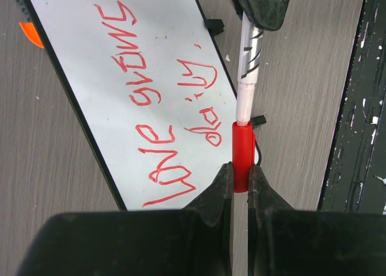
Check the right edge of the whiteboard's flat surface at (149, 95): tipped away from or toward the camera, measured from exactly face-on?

away from the camera

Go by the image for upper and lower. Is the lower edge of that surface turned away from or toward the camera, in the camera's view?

toward the camera

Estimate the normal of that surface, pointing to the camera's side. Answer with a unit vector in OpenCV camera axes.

x=0.52, y=-0.22, z=-0.82

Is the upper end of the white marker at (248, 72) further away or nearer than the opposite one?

nearer

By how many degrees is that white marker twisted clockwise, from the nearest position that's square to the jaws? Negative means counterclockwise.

6

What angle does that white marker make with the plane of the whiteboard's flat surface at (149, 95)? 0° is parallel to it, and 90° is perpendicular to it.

37°

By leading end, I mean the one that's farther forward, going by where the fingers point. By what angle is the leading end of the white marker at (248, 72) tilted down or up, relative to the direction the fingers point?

up by 70°

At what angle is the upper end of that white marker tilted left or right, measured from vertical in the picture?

right by 6°

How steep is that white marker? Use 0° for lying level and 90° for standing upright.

25°

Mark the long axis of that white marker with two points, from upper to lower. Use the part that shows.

(254, 13) and (242, 125)

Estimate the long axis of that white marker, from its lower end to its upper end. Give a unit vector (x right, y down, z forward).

x=0.00, y=-0.86, z=-0.50

